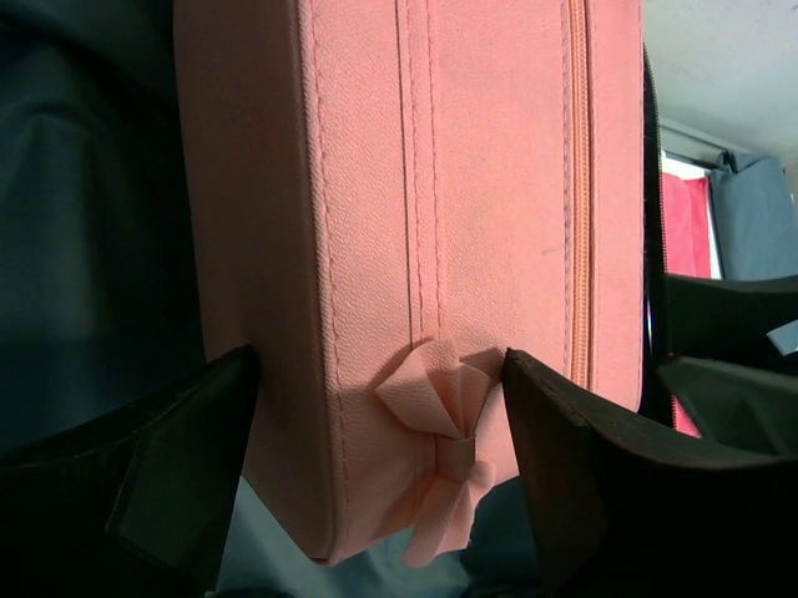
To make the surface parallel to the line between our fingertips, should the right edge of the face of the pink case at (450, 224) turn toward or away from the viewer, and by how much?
Turn it 34 degrees toward the viewer.
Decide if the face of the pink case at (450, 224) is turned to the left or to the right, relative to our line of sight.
Right.
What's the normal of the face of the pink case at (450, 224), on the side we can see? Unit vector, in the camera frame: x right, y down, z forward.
x=0.55, y=0.08, z=-0.83
